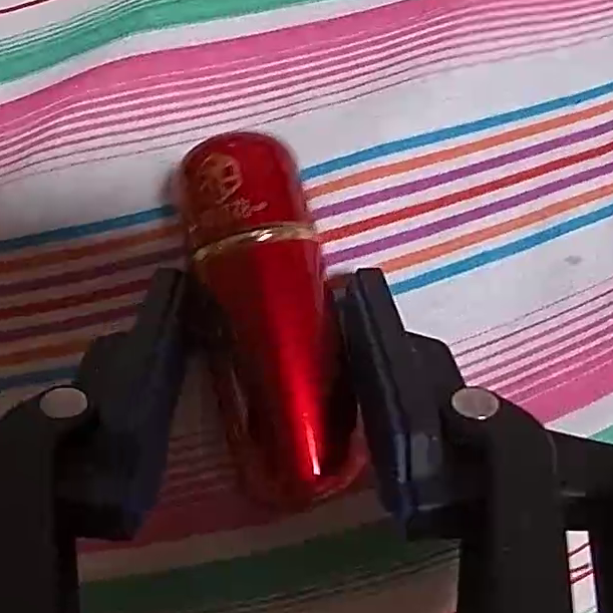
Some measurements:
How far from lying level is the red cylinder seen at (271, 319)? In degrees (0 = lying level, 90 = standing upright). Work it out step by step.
Ends: lower (309, 505); upper (234, 132)
Axis, upper to lower (right, down, forward): x=0.21, y=0.95, z=-0.22
Up: x=0.04, y=-0.13, z=-0.99
Result: 5 degrees

